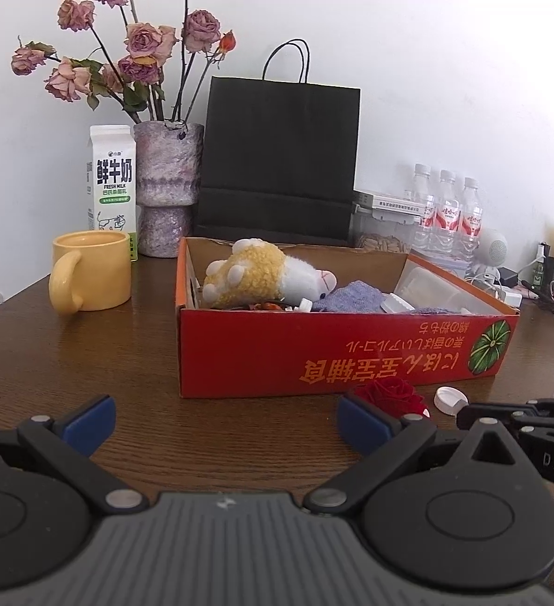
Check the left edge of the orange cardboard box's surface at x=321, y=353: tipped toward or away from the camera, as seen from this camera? toward
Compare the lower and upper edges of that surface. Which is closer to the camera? upper
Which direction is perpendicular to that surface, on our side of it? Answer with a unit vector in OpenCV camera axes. x=0.23, y=0.42, z=-0.88
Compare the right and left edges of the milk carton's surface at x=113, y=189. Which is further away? right
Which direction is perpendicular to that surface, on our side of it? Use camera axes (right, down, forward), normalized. x=0.61, y=0.33, z=-0.72
